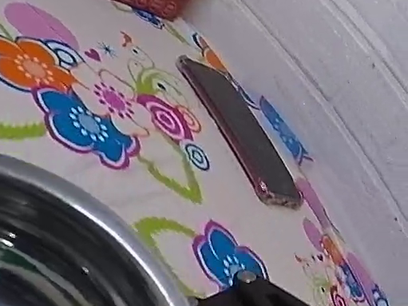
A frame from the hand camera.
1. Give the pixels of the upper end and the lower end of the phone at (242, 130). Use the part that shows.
(186, 51) and (291, 212)
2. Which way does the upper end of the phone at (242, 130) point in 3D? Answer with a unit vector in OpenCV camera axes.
(-0.49, -0.75, 0.44)
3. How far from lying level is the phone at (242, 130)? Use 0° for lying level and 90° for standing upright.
0°
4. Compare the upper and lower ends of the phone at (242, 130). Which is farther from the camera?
the upper end
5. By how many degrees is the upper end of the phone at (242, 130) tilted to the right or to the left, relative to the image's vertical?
to the left by 33°
